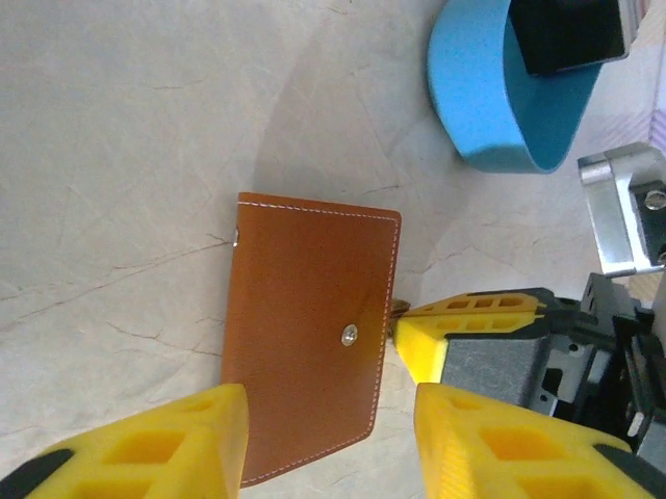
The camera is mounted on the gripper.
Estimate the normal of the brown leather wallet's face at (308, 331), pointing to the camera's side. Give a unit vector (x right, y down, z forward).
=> [0.65, 0.12, -0.75]
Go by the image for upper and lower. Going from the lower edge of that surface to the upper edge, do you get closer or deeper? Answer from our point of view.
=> closer
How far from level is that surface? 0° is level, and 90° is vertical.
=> 1 deg
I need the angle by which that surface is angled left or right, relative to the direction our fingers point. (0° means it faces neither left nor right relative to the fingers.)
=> right by 41 deg
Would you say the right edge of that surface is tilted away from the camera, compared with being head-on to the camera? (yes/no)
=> yes
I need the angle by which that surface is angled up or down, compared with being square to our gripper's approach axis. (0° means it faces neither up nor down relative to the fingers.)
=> up by 16 deg
